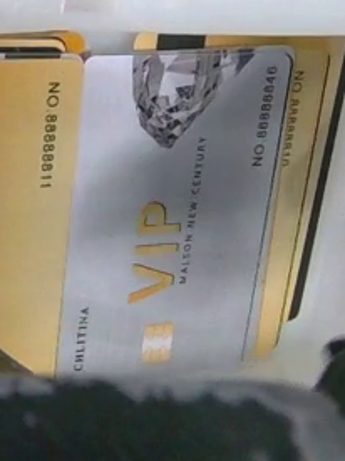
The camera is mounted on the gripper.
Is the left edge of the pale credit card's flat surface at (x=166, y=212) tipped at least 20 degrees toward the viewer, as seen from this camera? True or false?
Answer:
True.
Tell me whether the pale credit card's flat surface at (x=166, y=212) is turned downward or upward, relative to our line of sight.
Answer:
Down.
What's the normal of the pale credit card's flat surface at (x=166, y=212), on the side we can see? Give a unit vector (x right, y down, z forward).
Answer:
[0.56, 0.37, -0.74]
